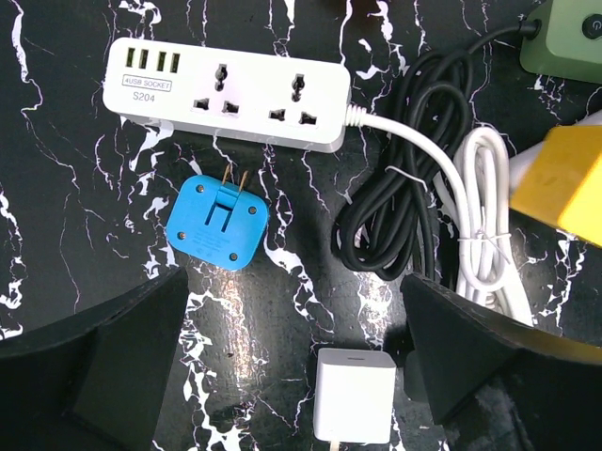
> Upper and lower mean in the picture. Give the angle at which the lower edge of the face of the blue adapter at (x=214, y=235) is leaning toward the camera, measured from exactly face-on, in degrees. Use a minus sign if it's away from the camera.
-4
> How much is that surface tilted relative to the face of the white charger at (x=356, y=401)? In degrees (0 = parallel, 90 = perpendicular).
2°
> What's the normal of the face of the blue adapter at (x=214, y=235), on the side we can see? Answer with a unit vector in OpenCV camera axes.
[0.03, 0.04, -1.00]
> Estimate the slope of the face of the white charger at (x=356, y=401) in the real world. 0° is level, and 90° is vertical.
2°
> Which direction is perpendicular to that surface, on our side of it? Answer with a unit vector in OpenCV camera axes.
[-0.02, 0.03, -1.00]
